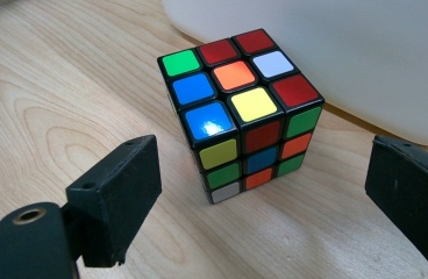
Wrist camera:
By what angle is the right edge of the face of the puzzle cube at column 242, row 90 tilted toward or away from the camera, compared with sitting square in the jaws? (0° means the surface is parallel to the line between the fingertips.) toward the camera by 1°
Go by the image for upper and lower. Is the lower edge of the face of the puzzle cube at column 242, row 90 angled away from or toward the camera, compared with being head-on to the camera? toward the camera
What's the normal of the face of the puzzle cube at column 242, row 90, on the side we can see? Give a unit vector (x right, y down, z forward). [-0.10, -0.56, -0.82]
